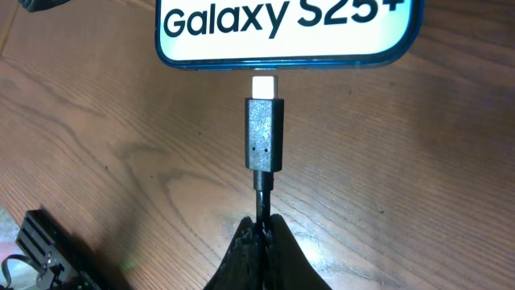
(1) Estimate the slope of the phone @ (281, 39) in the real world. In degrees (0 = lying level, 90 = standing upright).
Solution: 6 degrees.
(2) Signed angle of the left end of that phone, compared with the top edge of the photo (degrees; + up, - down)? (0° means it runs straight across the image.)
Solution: -3
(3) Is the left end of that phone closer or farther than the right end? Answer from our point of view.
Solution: Farther.
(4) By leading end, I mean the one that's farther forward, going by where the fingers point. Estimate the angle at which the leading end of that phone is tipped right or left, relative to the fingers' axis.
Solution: 70 degrees left.
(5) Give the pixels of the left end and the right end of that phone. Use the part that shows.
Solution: (155, 45) and (419, 33)
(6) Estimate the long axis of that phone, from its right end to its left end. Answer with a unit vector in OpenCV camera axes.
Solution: (-0.94, -0.09, 0.33)
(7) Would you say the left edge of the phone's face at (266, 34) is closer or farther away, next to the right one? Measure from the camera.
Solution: Farther away.
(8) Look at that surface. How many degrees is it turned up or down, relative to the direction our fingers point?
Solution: 18 degrees up.
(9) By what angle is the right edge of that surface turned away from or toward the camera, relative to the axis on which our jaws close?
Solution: 20 degrees toward.
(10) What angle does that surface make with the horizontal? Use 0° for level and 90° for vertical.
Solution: 13 degrees.
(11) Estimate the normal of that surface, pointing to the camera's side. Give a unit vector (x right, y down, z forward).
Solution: (-0.34, 0.10, -0.93)
